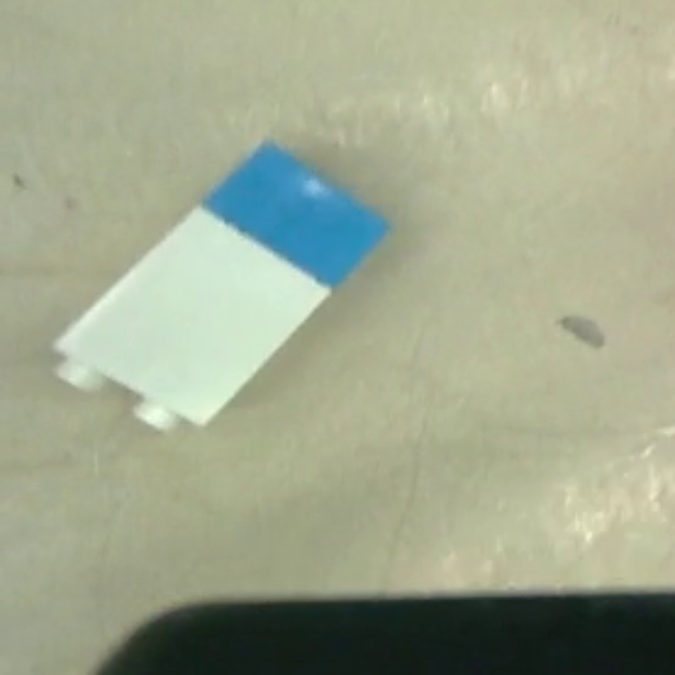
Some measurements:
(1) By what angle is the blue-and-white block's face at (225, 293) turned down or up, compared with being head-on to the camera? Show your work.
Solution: Normal (right, down, forward): x=0.05, y=0.09, z=-0.99
Result: 3 degrees down
